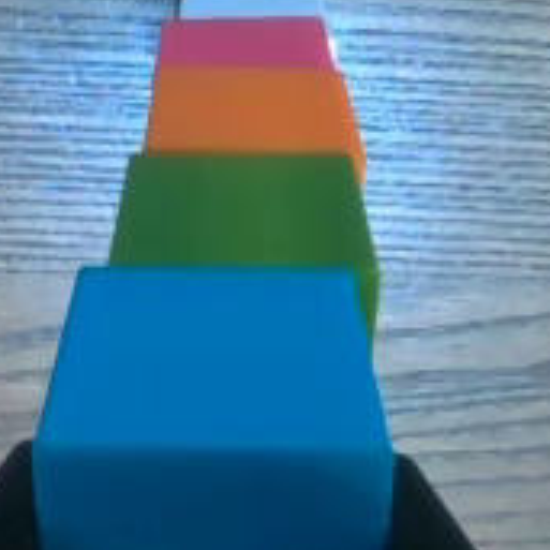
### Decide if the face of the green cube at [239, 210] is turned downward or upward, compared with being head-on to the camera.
Up.

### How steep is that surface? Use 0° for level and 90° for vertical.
80 degrees.

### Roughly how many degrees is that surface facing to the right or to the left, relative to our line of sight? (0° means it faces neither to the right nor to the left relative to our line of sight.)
Right by 1 degree.

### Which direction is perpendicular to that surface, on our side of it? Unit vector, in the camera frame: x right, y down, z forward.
(0.03, -0.75, -0.66)

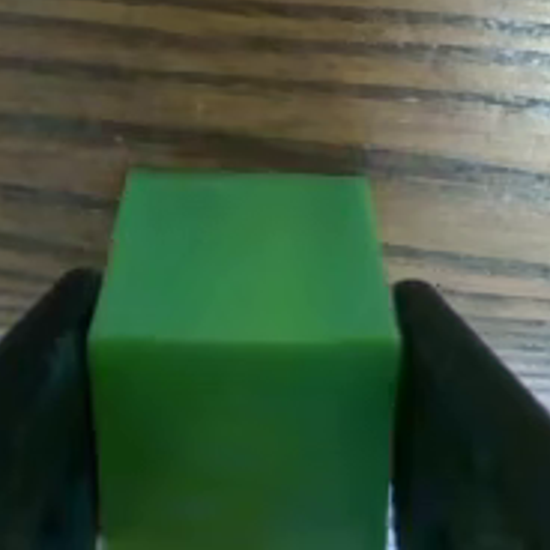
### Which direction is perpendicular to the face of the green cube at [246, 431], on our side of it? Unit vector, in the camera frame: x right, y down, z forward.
(0.03, 0.51, -0.86)

